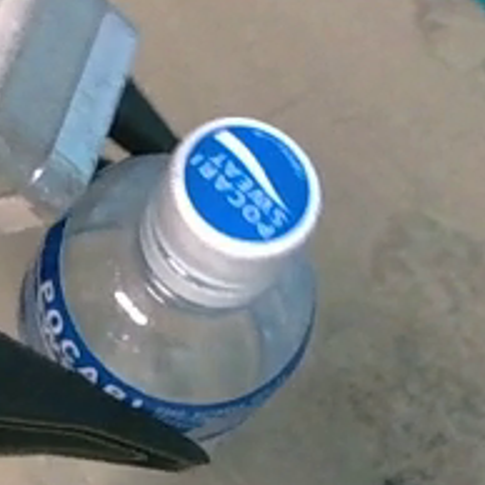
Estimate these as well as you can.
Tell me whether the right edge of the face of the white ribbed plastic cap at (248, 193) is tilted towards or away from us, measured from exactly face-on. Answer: Away from us.
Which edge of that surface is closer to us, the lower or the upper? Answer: The lower edge.
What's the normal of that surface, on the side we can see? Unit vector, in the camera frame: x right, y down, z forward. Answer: (0.32, -0.30, -0.90)
